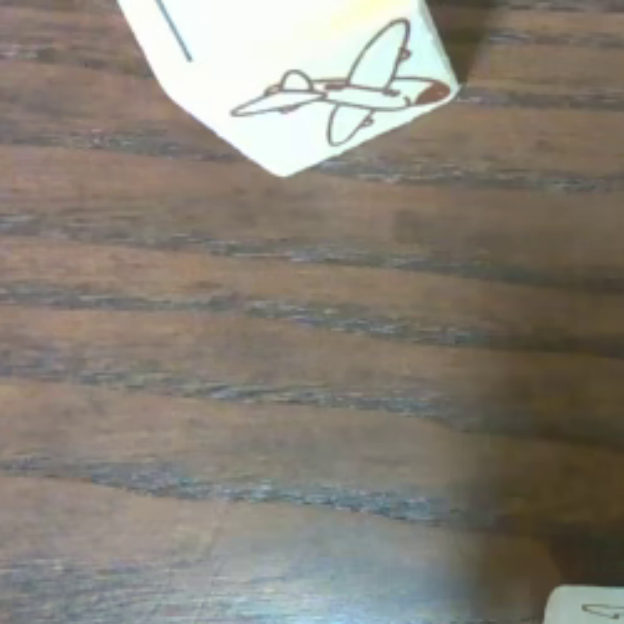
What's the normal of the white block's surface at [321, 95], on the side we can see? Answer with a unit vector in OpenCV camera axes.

x=0.40, y=0.89, z=-0.21

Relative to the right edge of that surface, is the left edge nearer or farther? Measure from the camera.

nearer

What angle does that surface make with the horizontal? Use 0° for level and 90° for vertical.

89°

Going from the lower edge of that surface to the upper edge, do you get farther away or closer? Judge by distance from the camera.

closer

